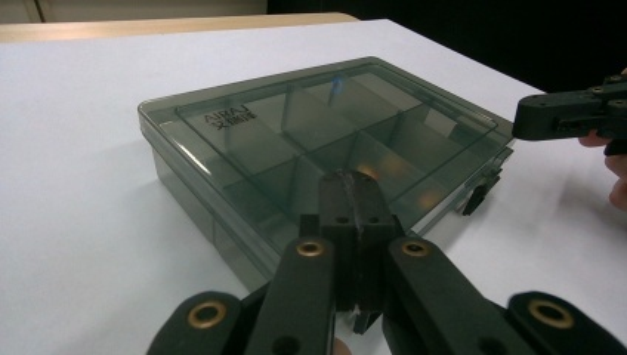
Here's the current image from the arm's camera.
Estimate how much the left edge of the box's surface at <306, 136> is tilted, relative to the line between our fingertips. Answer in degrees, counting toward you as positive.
12

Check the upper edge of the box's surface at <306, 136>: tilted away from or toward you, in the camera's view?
Away.

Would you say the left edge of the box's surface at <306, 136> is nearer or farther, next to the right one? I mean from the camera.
Nearer.

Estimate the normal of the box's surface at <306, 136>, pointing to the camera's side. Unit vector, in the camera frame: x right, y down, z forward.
(0.21, -0.75, -0.63)

